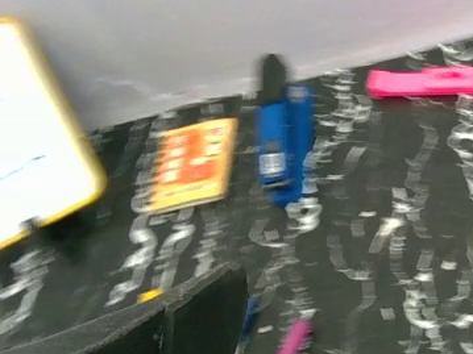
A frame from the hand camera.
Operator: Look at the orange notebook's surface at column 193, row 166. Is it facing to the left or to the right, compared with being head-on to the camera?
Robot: left
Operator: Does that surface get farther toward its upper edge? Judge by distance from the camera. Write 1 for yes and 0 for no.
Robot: 1
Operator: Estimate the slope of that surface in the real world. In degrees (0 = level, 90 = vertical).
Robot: 2 deg
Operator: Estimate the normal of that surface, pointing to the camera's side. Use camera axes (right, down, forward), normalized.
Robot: [-0.47, -0.57, -0.67]
